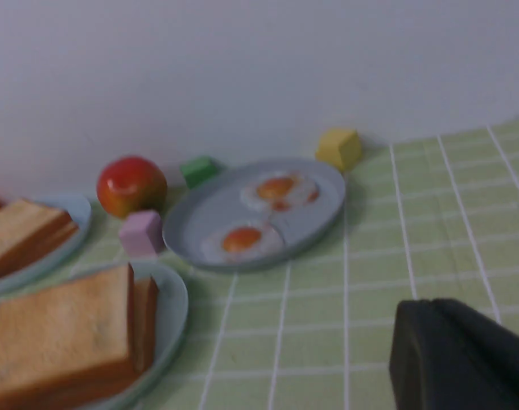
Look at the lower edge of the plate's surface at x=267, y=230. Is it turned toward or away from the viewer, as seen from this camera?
Toward.
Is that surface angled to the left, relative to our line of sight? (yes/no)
Yes.
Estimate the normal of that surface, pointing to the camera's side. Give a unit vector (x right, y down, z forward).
(-0.25, -0.81, -0.54)
